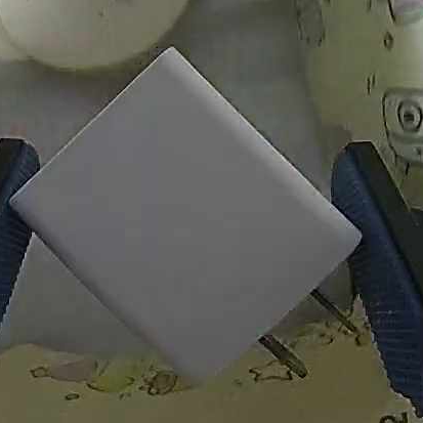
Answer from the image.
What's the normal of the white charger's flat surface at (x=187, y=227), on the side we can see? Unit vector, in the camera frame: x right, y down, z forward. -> x=-0.01, y=0.08, z=-1.00
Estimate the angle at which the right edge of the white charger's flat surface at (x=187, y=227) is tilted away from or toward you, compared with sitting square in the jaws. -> 3° toward
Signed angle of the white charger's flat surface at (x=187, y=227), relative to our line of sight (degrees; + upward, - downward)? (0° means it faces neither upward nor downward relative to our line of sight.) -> -6
